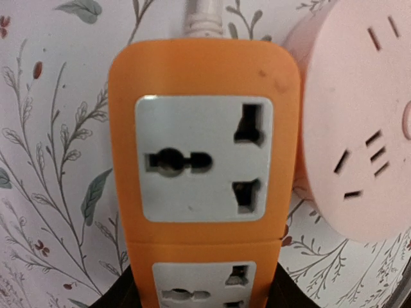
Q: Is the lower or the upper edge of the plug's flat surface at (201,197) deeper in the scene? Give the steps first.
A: Normal (right, down, forward): [0.03, 0.25, -0.97]
Result: Lower
